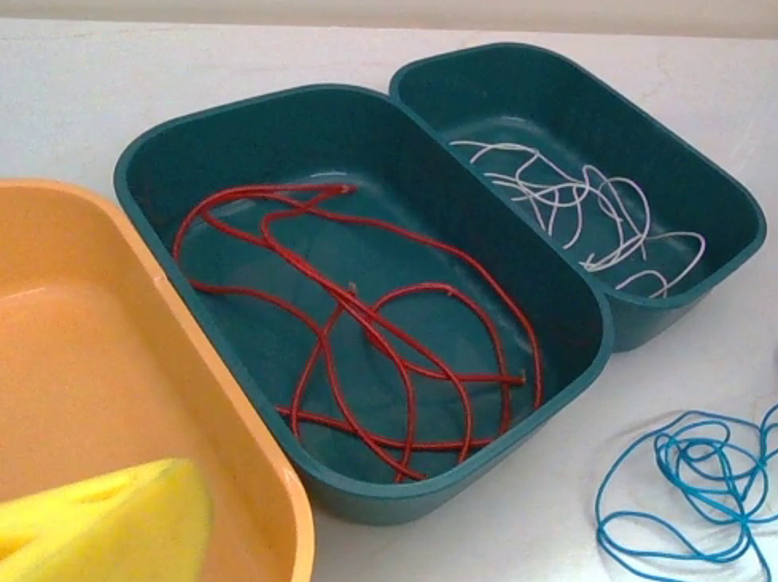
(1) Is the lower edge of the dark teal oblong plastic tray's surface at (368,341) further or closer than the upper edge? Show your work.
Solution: Normal (right, down, forward): x=0.07, y=-0.62, z=-0.78
Result: closer
